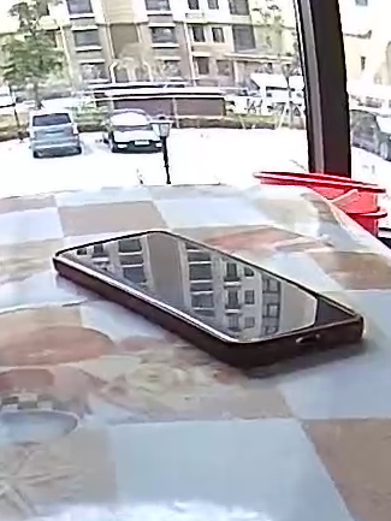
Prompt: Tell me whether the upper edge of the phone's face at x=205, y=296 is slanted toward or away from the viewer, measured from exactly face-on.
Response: Away.

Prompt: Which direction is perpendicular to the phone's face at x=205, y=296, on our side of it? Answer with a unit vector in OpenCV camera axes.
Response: x=-0.06, y=-0.94, z=-0.32

